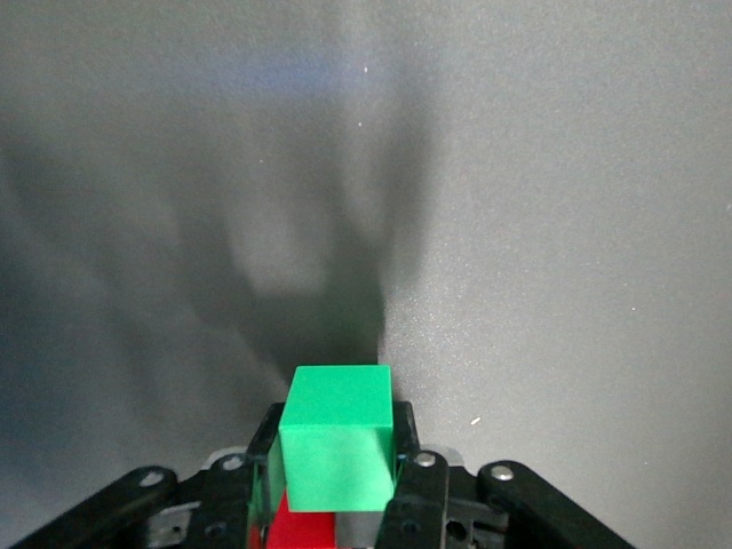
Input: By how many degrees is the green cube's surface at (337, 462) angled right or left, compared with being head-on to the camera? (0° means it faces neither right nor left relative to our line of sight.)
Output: Left by 4°.
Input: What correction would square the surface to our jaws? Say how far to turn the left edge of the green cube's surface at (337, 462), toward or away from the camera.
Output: 0°.
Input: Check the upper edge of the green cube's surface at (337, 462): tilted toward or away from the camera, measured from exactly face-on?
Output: Toward the camera.
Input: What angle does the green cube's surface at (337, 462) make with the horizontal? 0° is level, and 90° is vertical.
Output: 10°.
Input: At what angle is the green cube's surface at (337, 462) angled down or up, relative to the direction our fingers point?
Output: Down by 11°.
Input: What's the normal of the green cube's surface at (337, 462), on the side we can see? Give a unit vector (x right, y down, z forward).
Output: x=-0.01, y=0.27, z=-0.96
